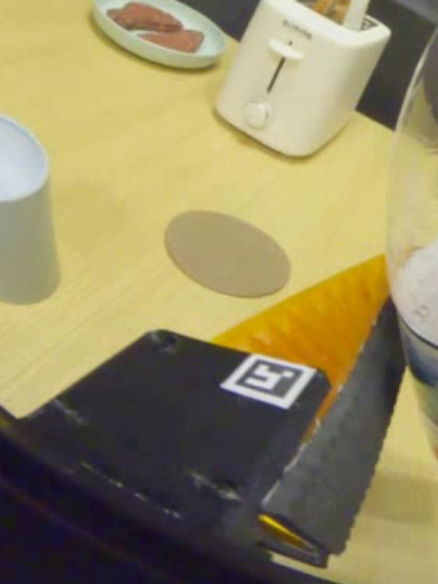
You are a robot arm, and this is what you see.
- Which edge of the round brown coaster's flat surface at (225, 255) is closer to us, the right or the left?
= the left edge
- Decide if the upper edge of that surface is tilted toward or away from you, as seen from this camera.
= away from me
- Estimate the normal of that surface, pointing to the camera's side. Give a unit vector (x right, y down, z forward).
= x=0.21, y=-0.61, z=-0.77
